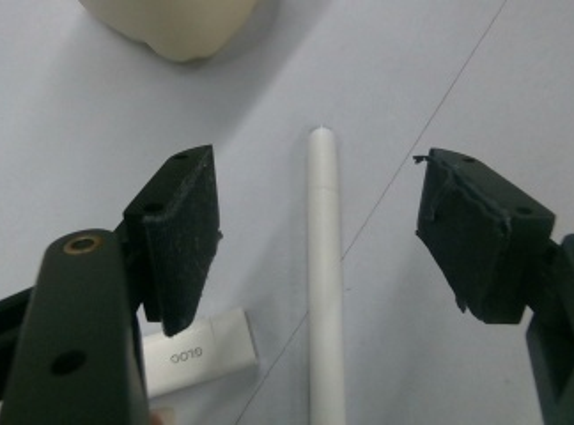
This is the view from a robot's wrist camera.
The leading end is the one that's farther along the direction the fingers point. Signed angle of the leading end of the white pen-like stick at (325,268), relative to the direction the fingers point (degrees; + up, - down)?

62

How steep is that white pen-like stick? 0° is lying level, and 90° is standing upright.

6 degrees.

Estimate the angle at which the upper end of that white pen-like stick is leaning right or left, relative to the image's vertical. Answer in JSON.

{"direction": "left", "degrees": 2}

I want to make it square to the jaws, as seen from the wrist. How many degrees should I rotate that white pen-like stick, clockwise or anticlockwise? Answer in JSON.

{"turn": "clockwise", "degrees": 1}

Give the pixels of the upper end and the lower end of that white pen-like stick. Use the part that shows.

(320,128) and (330,424)

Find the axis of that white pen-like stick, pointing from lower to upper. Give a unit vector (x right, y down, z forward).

[-0.02, -0.98, 0.18]

